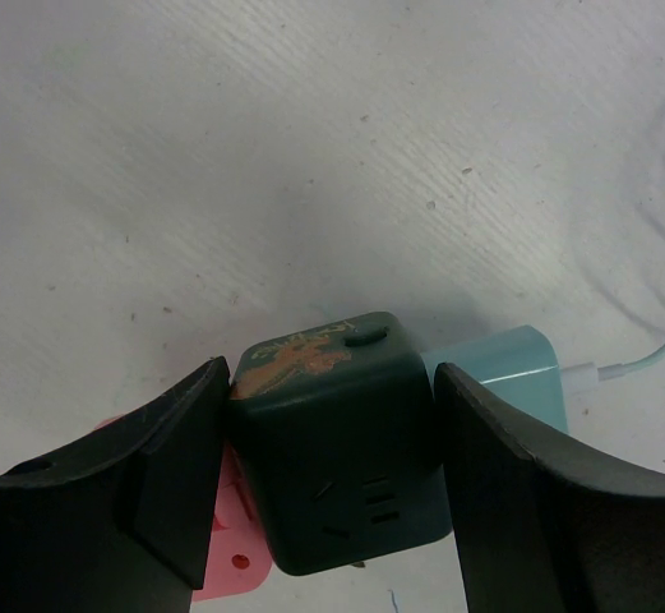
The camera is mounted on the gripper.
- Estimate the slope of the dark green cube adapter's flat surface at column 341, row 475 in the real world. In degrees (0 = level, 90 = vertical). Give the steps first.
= Normal (right, down, forward): (0.05, 0.24, -0.97)
Up: (-0.05, 0.23, -0.97)
Result: 6°.
